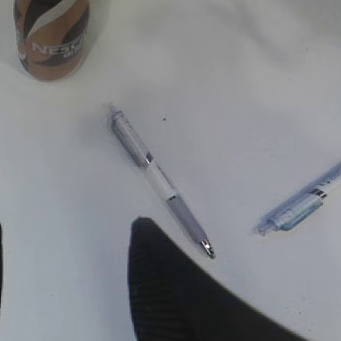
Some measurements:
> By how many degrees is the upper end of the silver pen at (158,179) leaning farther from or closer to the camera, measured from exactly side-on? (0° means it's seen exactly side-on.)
1° farther
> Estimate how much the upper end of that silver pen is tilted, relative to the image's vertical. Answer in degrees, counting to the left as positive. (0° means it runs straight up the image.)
35
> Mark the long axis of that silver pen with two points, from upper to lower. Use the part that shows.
(107,107) and (214,258)
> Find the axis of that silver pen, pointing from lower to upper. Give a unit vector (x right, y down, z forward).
[-0.57, -0.82, 0.02]
